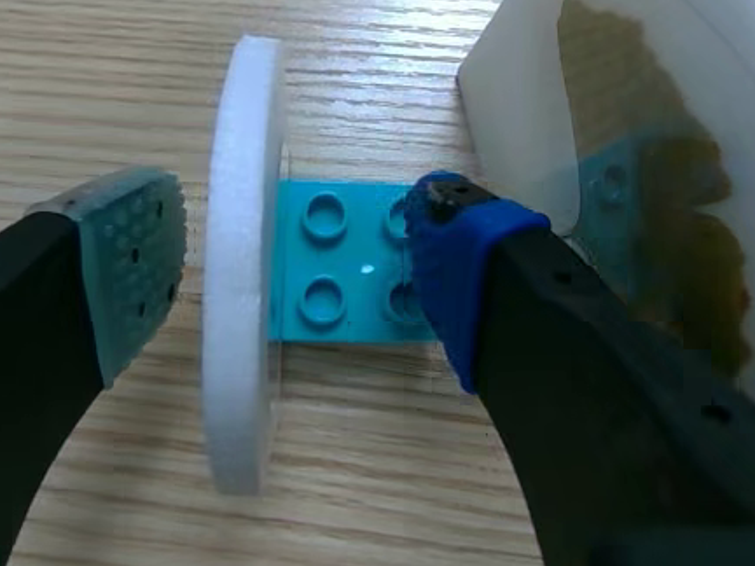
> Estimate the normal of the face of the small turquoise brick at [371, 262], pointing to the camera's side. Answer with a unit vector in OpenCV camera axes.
[0.34, 0.12, -0.93]
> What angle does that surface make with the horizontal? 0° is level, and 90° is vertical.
19°
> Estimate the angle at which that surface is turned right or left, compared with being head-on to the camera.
19° right
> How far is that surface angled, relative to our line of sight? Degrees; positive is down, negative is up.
6
